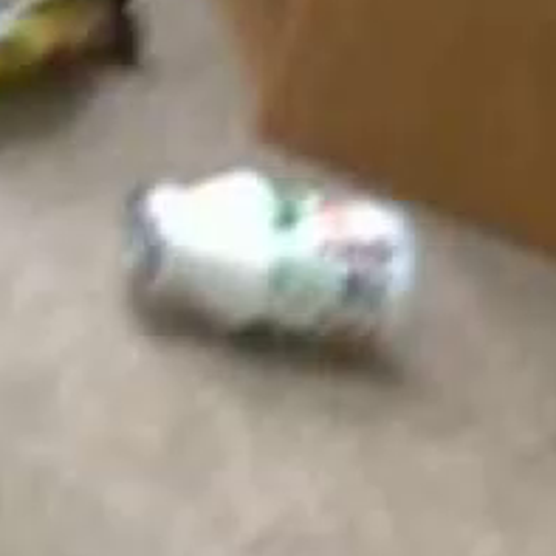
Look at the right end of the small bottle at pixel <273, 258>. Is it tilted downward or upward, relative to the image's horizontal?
Down.
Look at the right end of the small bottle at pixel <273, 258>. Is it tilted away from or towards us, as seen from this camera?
Away.
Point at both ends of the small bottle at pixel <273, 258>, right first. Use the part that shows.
<415, 280> and <127, 236>
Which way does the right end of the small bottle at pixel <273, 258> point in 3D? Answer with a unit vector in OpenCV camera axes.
x=0.83, y=0.08, z=0.55
